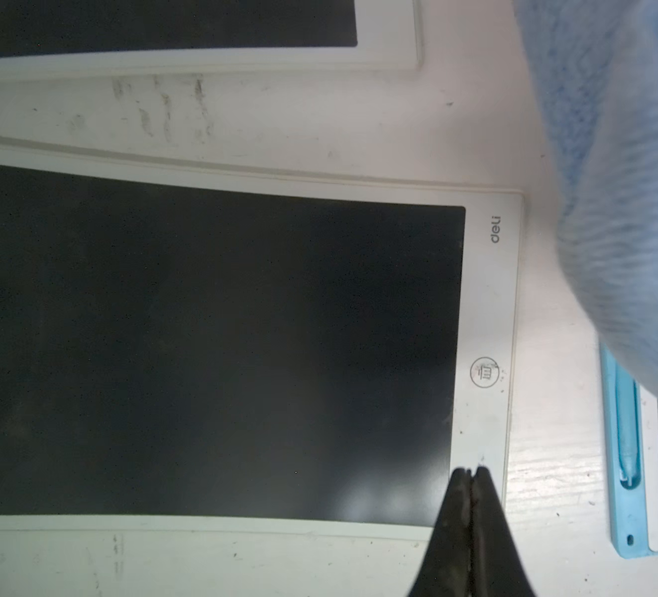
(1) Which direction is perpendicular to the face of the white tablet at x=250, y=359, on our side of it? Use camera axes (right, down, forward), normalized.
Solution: x=-0.34, y=0.06, z=-0.94
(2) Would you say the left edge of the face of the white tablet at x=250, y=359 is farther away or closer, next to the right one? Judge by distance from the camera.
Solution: Farther away.
